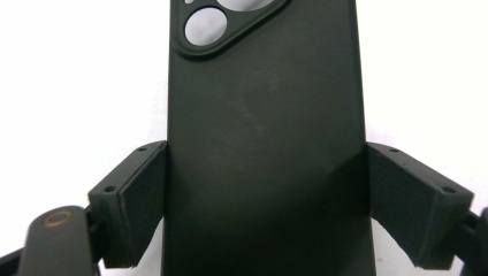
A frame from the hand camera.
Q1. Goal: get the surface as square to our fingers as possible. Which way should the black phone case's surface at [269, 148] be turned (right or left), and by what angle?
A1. turn it right by 3 degrees

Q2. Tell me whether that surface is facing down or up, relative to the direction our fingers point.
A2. up

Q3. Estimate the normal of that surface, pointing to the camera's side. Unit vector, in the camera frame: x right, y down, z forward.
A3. [-0.04, -0.12, -0.99]

